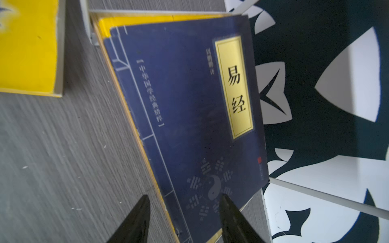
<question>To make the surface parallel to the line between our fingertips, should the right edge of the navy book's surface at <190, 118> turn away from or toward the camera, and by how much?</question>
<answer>Turn it toward the camera by 26°.</answer>
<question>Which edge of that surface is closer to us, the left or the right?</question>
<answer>Left.</answer>
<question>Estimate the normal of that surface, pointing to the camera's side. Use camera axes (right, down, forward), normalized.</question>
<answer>x=0.51, y=0.07, z=-0.86</answer>
